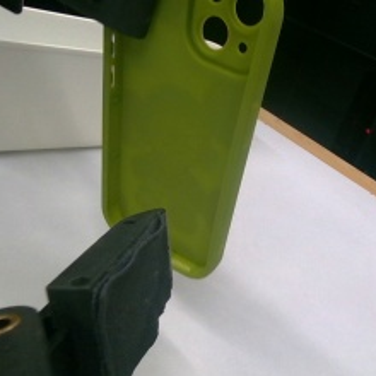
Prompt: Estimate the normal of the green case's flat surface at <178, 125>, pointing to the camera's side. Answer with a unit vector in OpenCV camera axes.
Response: (-0.56, 0.33, -0.76)

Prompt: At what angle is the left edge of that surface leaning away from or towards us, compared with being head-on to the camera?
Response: away from us by 37°

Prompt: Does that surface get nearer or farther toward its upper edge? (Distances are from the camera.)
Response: nearer

